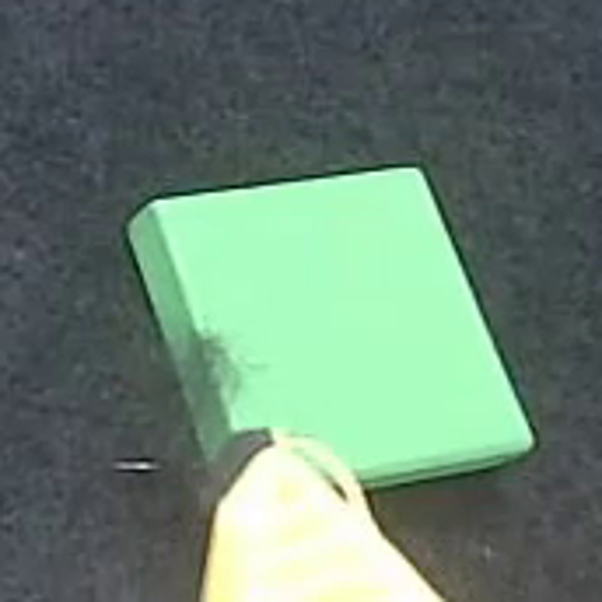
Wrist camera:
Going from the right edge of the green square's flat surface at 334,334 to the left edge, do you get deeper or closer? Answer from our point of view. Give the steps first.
Normal (right, down, forward): [0.46, -0.34, -0.82]
Result: closer
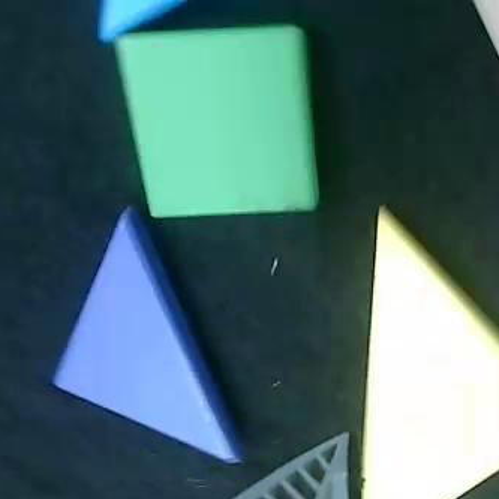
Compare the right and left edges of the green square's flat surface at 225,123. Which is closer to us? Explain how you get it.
Normal (right, down, forward): [-0.16, 0.27, -0.95]
Result: the right edge
